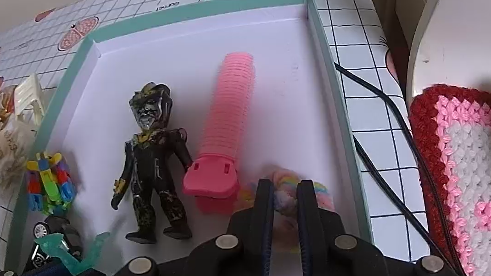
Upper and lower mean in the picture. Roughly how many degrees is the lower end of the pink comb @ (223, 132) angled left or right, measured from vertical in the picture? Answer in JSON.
{"direction": "left", "degrees": 14}
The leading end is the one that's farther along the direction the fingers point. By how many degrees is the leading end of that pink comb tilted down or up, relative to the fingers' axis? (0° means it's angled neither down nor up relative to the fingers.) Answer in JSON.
{"direction": "up", "degrees": 36}
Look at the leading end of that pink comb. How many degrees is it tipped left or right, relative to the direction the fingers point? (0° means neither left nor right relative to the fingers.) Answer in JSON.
{"direction": "right", "degrees": 6}
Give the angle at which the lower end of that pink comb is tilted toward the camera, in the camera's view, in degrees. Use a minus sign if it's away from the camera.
37
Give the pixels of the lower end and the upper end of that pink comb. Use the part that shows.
(205, 211) and (244, 52)
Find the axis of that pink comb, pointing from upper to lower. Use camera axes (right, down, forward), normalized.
x=-0.16, y=0.82, z=-0.55
